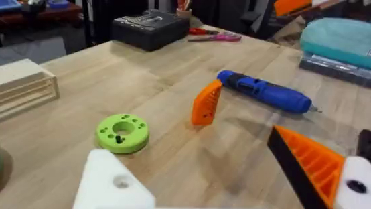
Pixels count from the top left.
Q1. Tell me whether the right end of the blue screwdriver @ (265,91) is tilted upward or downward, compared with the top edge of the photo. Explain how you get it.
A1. Ends: right (319,111); left (218,75)
Result: downward

